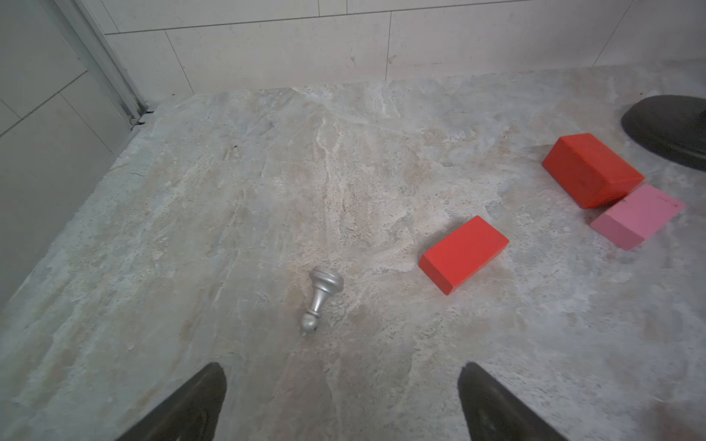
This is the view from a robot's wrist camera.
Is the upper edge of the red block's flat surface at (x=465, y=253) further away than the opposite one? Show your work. Normal (right, down, forward): x=-0.02, y=-0.60, z=-0.80
Result: yes
